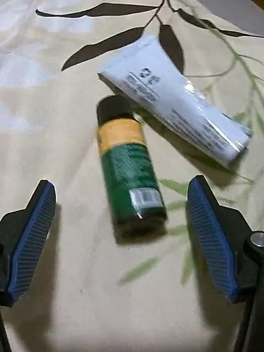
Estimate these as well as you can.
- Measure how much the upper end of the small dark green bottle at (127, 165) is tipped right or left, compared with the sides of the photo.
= Left by 15 deg.
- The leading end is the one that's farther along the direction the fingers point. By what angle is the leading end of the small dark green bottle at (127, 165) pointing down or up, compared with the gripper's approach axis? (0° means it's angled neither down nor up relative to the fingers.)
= Up by 32 deg.
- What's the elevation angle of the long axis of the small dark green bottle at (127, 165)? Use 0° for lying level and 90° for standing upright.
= 4 deg.
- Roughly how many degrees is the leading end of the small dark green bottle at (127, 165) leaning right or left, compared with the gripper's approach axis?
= Left by 14 deg.
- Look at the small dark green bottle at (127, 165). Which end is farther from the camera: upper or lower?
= Upper.
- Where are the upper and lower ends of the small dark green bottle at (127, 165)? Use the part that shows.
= (108, 96) and (146, 234)
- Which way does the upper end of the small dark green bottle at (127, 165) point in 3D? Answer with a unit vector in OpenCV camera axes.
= [-0.23, -0.84, 0.49]
